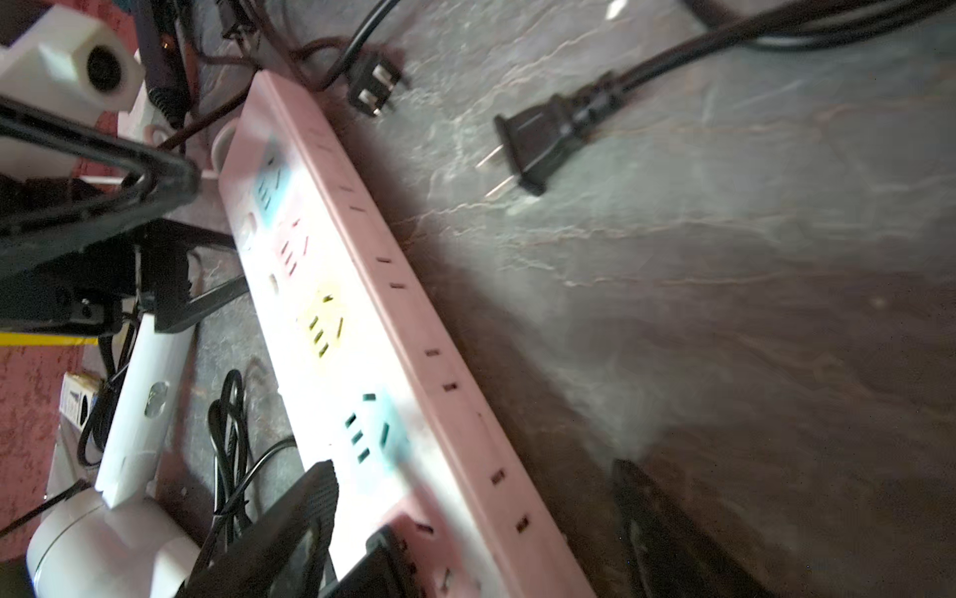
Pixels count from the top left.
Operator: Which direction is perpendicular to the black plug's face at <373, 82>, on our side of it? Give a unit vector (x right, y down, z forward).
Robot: x=0.29, y=0.66, z=-0.69
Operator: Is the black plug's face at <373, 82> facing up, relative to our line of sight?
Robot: no
